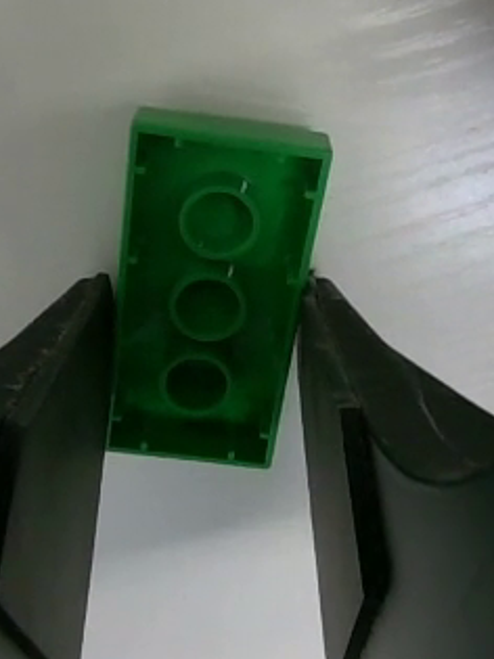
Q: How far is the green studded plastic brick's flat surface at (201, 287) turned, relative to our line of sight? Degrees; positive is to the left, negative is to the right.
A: 3
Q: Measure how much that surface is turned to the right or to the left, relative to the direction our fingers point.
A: 1 deg left
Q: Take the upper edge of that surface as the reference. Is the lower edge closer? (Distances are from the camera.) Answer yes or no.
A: no
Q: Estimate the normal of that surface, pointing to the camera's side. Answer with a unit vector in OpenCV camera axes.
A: (0.00, 0.52, -0.85)
